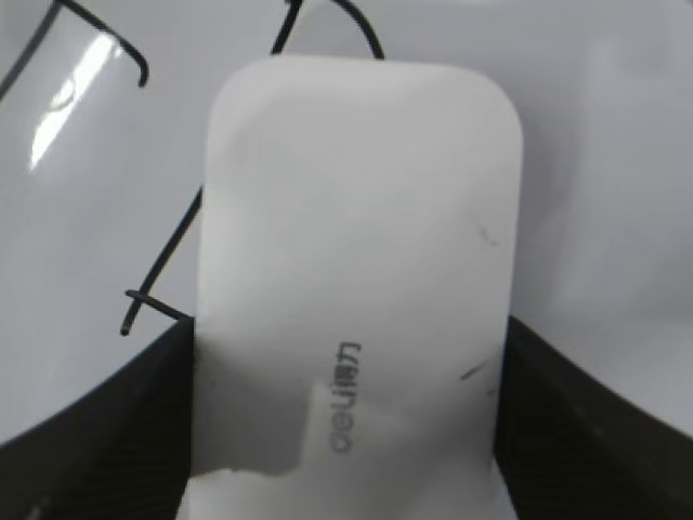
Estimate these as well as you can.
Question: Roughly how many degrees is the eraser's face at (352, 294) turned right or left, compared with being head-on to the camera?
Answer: left by 1 deg

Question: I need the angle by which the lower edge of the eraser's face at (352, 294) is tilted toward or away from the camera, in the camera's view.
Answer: away from the camera by 10 deg

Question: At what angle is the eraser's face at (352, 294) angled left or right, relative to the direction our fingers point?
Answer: left by 3 deg

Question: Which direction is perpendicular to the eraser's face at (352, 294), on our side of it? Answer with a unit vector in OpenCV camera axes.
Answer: [-0.02, 0.11, -0.99]

